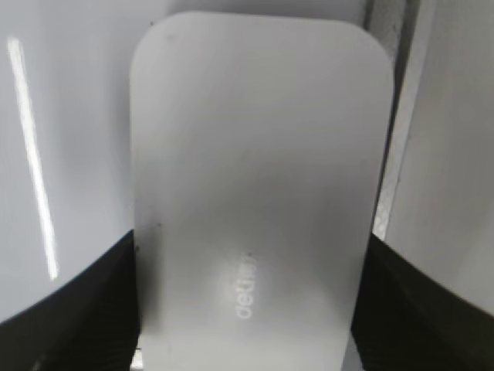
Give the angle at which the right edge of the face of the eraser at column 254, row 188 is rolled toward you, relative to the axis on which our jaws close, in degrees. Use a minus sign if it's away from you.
2
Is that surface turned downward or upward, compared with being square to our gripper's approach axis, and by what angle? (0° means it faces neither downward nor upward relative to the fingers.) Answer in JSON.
{"direction": "up", "degrees": 9}
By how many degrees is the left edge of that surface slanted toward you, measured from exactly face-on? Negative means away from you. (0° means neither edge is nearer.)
1
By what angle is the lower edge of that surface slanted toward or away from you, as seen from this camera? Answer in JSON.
{"direction": "away", "degrees": 18}
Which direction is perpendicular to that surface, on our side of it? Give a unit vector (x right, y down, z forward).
[-0.01, 0.31, -0.95]
